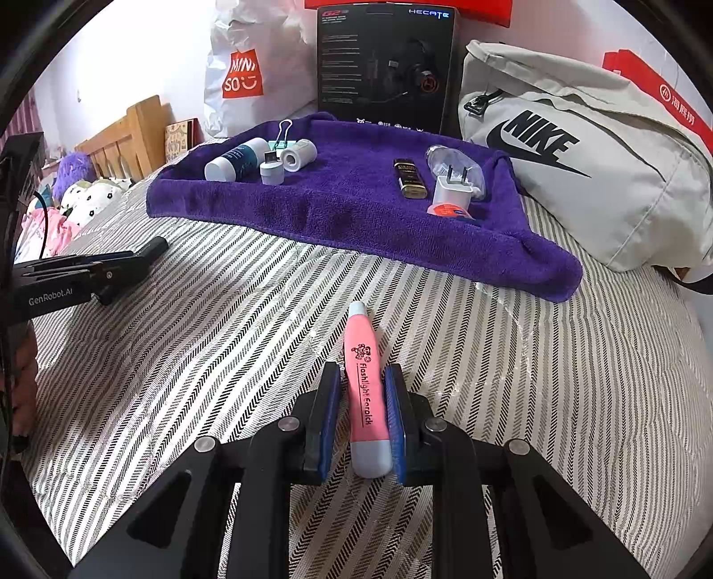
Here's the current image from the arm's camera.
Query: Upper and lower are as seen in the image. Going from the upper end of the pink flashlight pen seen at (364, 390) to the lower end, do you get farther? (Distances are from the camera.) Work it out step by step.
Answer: Ends: lower (373, 478); upper (356, 301)
Axis, upper to lower (right, down, forward): x=0.08, y=0.77, z=-0.64
Result: No.
